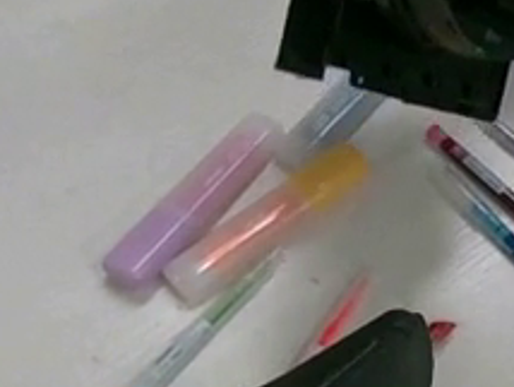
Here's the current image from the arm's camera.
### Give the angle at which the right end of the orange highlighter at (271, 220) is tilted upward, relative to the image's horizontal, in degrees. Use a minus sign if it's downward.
36

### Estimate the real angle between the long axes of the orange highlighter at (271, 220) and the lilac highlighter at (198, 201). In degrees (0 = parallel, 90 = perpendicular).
19 degrees

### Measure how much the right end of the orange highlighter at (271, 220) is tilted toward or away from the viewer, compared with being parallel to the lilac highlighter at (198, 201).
toward the viewer by 15 degrees

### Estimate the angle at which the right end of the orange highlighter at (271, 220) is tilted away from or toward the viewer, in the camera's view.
away from the viewer by 11 degrees

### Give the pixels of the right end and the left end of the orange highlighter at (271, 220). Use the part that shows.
(362, 154) and (175, 291)

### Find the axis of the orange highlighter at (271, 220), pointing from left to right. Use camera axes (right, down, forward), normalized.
[0.78, -0.60, 0.19]

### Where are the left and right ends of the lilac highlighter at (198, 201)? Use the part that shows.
(114, 284) and (276, 123)

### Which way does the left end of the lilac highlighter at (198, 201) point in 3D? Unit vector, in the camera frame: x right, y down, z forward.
[-0.59, 0.67, -0.45]

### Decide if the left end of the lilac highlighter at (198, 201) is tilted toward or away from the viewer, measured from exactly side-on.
toward the viewer

